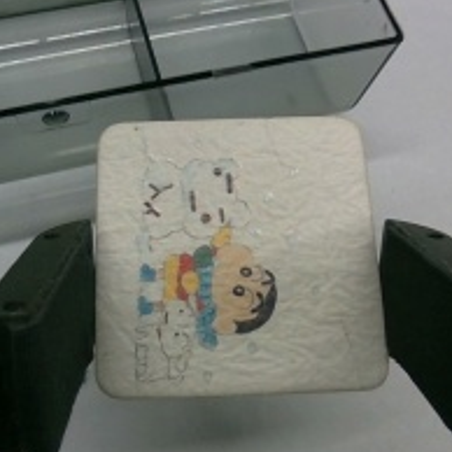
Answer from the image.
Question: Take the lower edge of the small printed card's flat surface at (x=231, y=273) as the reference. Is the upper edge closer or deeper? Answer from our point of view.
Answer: deeper

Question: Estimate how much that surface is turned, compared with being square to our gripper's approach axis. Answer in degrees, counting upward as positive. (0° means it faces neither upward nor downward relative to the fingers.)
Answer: 32

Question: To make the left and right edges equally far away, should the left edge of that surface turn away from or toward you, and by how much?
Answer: turn it 4 degrees away from me

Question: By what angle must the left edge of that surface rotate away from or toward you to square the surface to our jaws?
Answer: 0 degrees

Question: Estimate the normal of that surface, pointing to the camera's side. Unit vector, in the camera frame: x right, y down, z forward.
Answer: [0.05, -0.24, -0.97]

